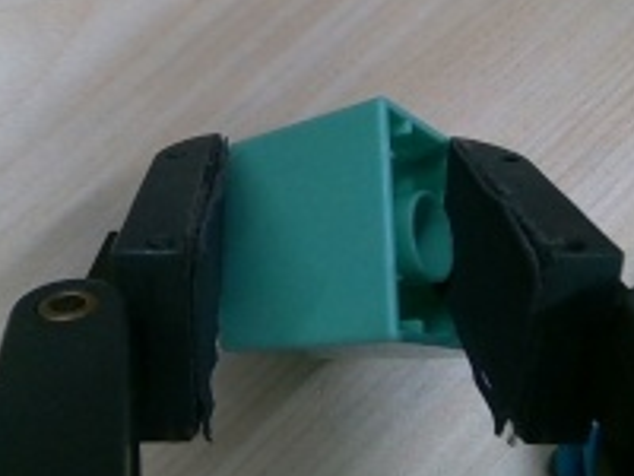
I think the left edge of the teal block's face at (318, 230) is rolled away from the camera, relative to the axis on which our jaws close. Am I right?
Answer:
yes
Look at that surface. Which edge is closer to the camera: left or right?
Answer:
right
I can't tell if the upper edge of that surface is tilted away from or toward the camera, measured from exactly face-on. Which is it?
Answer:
away
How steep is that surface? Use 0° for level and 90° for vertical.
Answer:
43°
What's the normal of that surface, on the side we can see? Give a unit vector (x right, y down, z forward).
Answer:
(-0.55, -0.21, -0.81)
